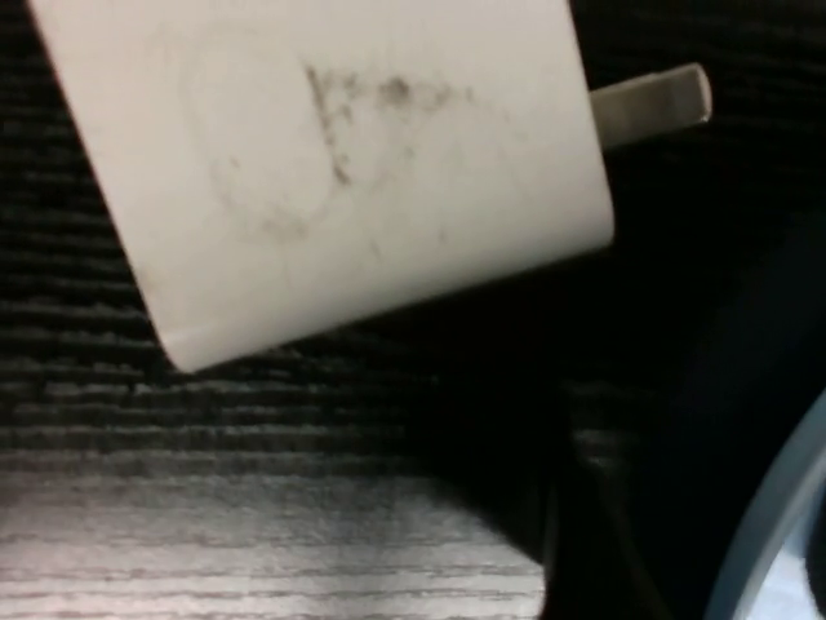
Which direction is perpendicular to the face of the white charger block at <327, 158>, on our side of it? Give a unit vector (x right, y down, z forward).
(0.12, 0.15, -0.98)
